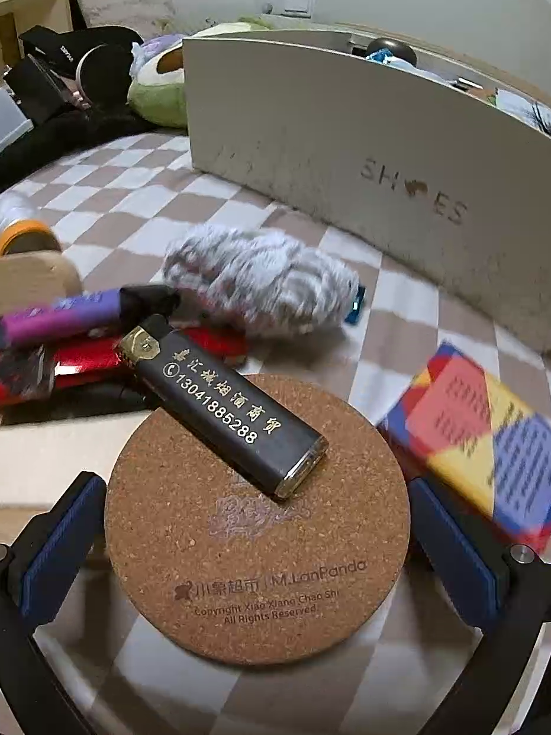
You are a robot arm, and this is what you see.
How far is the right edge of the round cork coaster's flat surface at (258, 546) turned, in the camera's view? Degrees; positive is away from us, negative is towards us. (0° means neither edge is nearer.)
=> 1
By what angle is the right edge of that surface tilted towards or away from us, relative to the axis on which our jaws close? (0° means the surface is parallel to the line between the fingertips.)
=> 1° away
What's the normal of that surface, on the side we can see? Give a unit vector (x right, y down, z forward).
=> x=0.05, y=-0.58, z=-0.81
